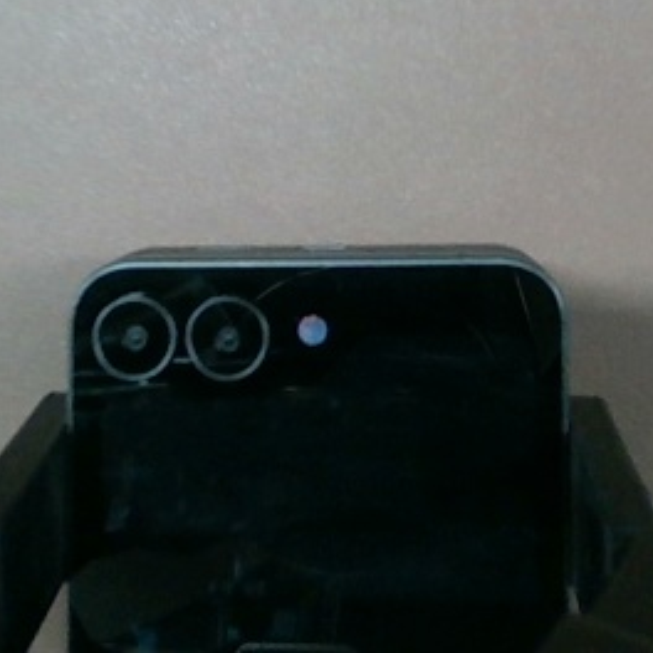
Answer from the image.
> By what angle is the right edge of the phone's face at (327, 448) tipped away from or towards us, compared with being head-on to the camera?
Towards us by 3 degrees.
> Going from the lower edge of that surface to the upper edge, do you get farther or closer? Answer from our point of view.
Closer.
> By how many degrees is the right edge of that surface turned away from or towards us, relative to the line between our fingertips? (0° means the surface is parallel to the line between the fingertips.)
Away from us by 1 degree.
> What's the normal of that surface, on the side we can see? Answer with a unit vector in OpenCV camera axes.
[-0.05, 0.21, -0.98]
